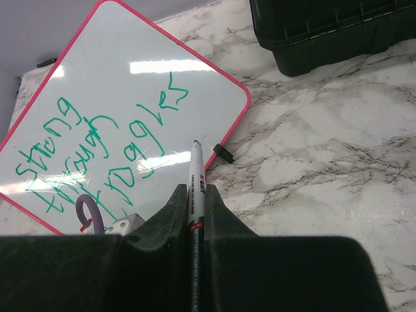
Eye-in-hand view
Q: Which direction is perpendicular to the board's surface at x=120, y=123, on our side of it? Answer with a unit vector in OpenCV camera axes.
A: [0.02, 0.02, -1.00]
